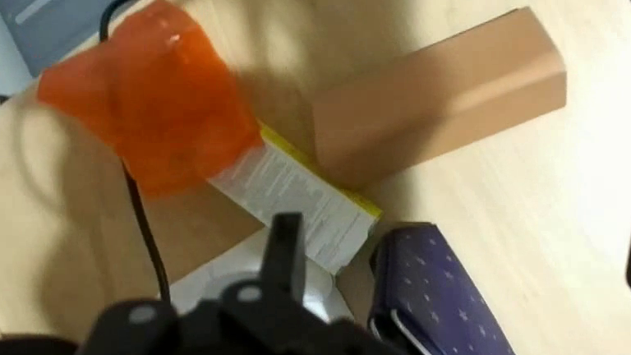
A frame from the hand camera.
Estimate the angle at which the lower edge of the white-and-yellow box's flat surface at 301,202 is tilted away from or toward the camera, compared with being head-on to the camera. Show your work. Normal (right, down, forward): x=-0.18, y=0.11, z=-0.98
Result: Away by 9°.
